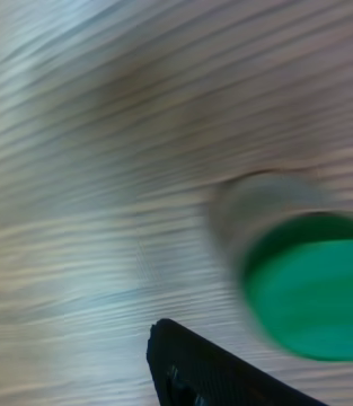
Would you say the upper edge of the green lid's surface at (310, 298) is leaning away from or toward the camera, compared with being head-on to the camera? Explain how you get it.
Normal (right, down, forward): x=0.15, y=0.39, z=-0.91
Result: toward the camera
